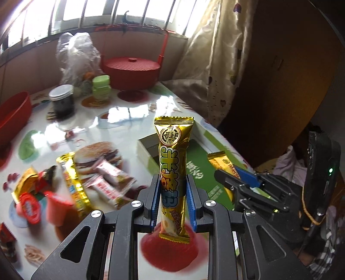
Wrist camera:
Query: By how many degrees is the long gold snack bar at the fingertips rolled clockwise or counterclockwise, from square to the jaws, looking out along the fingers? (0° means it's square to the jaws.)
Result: clockwise by 1 degree
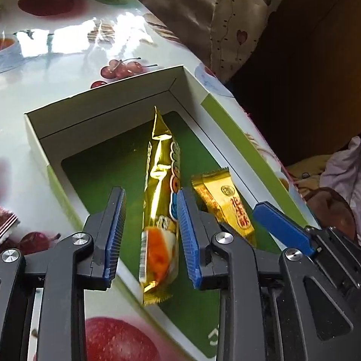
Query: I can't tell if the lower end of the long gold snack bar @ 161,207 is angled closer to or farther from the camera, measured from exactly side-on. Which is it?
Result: closer to the camera
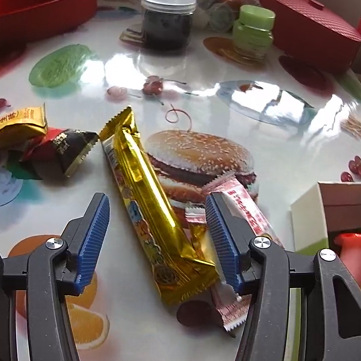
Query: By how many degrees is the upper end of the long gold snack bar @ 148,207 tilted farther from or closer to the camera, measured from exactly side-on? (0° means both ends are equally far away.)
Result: farther from the camera by 22 degrees
